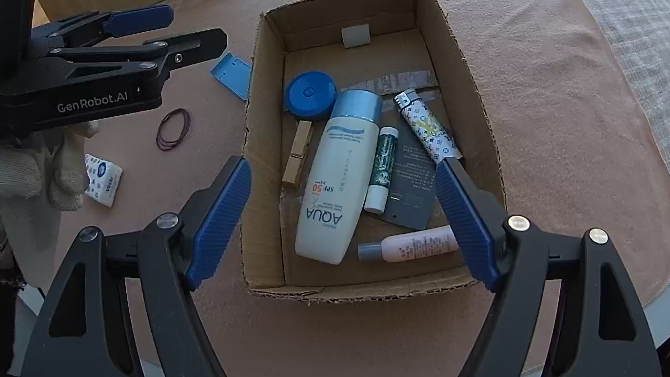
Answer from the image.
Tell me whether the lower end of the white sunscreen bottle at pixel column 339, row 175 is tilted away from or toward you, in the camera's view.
toward
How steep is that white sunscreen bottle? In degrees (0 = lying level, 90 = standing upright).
2°
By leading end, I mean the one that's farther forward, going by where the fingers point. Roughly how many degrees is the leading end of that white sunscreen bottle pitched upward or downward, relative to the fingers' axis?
up by 40°
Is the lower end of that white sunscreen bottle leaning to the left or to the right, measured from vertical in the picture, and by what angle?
left by 14°
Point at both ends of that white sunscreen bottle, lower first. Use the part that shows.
column 317, row 261 and column 359, row 88
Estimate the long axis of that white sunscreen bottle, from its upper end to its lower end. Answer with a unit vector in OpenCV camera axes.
(-0.23, 0.94, -0.24)
